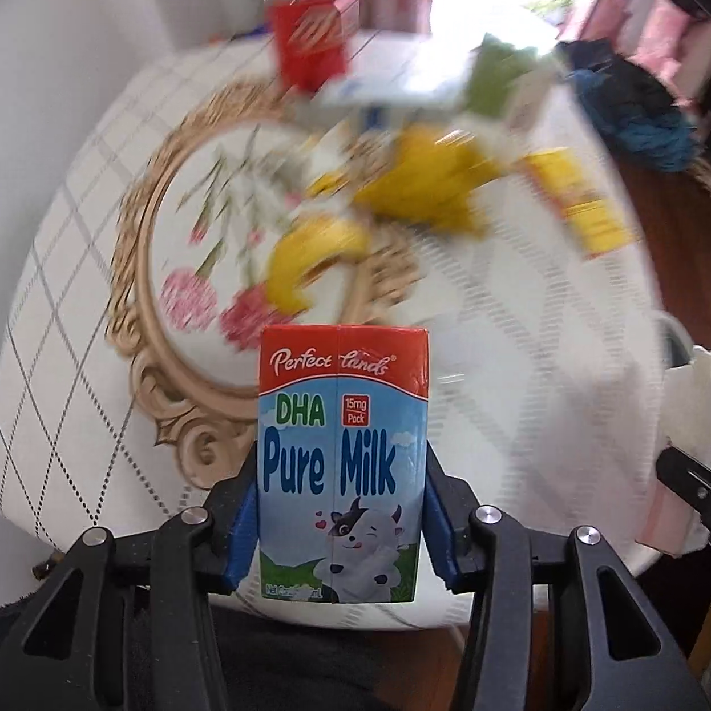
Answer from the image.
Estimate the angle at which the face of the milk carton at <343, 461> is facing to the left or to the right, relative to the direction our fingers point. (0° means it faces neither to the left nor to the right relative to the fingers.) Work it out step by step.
Normal (right, down, forward): x=0.03, y=-0.10, z=-0.99
Fingers: x=-0.05, y=-0.26, z=0.96
Result: 2° left.
